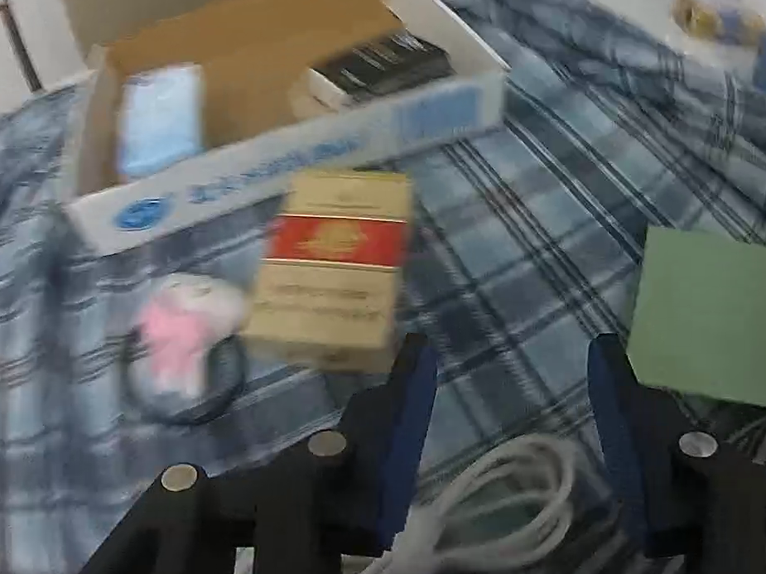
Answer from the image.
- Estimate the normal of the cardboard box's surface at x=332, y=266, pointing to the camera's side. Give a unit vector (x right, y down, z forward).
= (-0.11, -0.57, -0.81)
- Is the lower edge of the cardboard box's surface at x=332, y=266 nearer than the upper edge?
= yes
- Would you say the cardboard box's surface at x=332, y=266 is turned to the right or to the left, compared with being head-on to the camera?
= left
